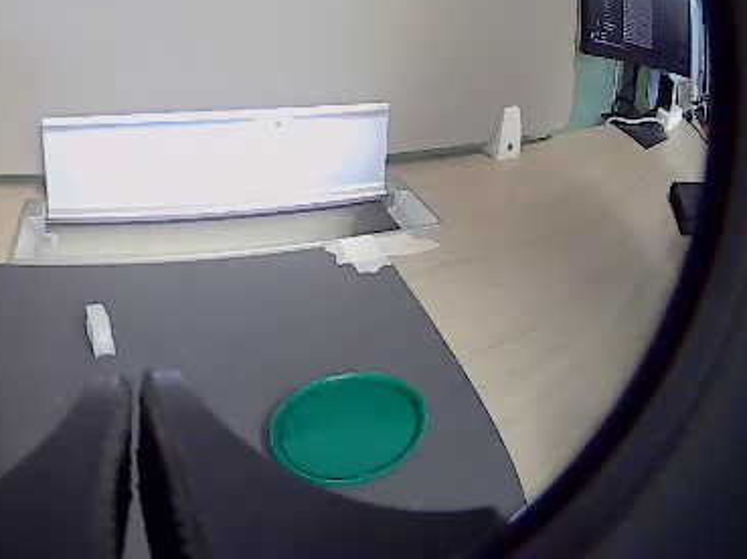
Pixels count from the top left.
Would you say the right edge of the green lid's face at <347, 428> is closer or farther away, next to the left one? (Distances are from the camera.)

farther away

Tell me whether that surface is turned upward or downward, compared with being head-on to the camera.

up

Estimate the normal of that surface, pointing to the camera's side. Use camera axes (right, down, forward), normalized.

[0.15, -0.80, -0.58]

